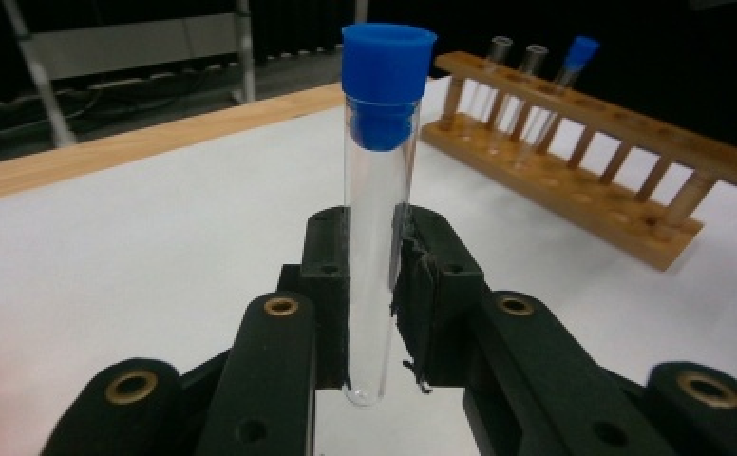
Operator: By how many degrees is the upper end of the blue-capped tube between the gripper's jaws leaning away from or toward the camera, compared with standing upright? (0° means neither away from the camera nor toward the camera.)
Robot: 6° away.
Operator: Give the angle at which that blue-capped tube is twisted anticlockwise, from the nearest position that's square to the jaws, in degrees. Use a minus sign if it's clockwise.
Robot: 0
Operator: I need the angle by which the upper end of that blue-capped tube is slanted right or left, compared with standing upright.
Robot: 5° left.
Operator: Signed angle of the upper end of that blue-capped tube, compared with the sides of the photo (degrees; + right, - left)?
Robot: 4
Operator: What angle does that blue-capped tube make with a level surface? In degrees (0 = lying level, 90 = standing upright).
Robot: 82°.
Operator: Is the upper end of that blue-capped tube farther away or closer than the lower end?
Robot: Closer.
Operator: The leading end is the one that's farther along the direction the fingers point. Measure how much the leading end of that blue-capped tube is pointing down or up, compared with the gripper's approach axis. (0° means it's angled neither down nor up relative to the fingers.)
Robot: 75° down.
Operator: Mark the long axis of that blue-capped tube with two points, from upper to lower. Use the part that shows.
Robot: column 389, row 23 and column 363, row 406
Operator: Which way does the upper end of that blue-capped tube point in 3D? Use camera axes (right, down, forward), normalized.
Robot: (0.05, -0.84, -0.55)
